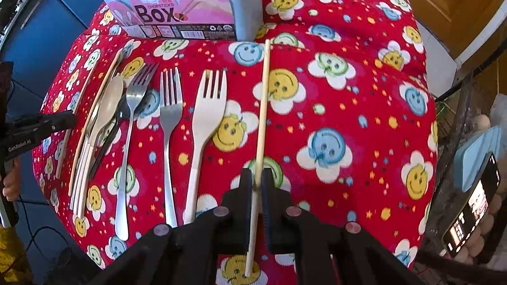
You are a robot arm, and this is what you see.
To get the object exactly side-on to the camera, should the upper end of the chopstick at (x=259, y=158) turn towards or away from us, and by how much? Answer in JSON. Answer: {"turn": "towards", "degrees": 15}
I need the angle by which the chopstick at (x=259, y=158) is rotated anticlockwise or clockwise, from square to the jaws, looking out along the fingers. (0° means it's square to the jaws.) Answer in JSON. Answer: {"direction": "clockwise", "degrees": 6}
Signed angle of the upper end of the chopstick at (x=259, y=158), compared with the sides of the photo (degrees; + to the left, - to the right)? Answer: -5
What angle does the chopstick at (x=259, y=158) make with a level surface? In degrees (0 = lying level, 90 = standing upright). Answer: 3°.
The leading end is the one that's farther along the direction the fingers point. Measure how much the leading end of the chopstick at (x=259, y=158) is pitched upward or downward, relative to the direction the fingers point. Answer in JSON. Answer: {"direction": "up", "degrees": 55}
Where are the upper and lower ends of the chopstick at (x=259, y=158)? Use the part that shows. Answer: (x=268, y=39) and (x=249, y=276)
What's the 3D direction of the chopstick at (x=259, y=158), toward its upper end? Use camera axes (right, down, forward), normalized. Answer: [0.08, -0.96, 0.25]
